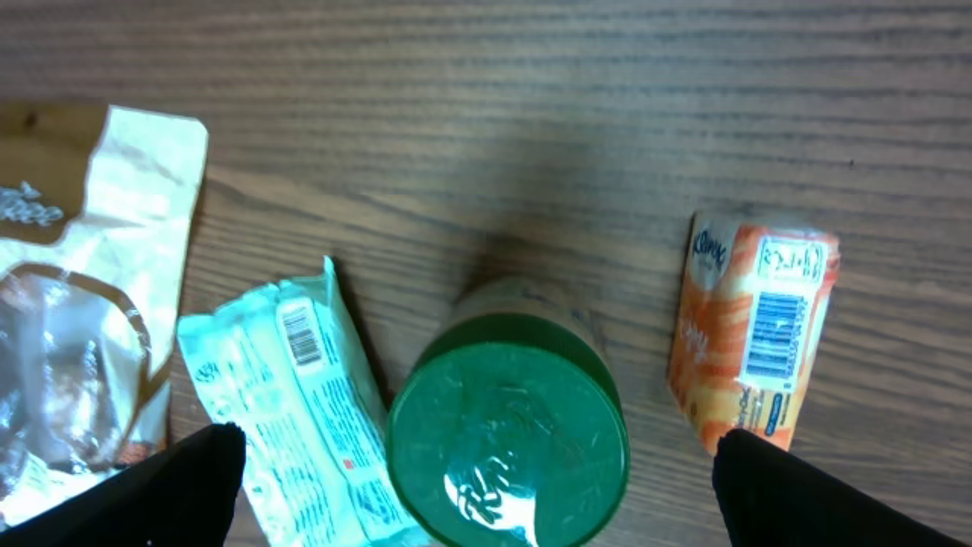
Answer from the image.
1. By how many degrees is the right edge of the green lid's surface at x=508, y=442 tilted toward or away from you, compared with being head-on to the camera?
0°
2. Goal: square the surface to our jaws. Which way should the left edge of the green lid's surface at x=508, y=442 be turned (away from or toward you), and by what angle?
turn it toward me by 3°
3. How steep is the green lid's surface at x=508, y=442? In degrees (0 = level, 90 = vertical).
6°
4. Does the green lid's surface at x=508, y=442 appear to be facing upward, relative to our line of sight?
no
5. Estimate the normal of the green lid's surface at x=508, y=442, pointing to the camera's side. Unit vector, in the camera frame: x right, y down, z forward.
[-0.05, 0.15, -0.99]
